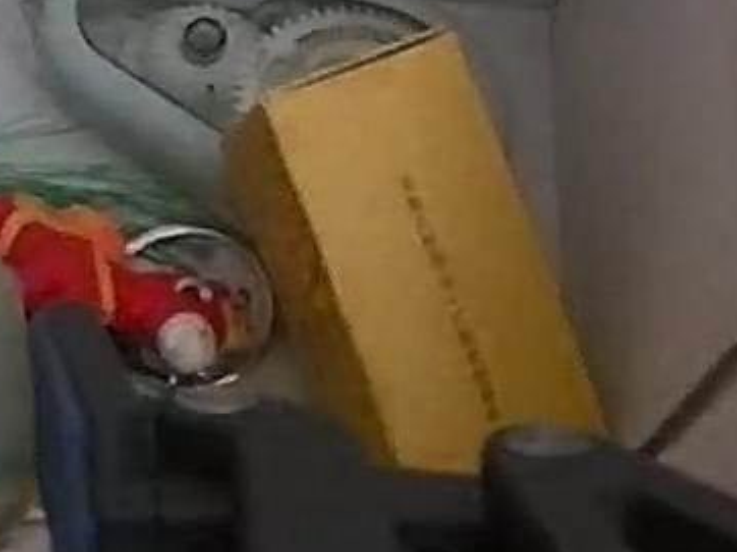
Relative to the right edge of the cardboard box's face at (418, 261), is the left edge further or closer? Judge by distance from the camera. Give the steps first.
Normal (right, down, forward): [0.28, -0.16, -0.95]
Result: closer
